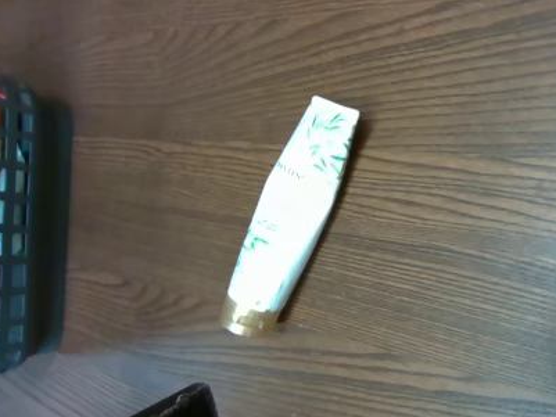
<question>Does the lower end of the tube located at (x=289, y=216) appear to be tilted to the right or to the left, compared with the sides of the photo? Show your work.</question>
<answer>Ends: lower (x=240, y=335); upper (x=337, y=101)
Result: left</answer>
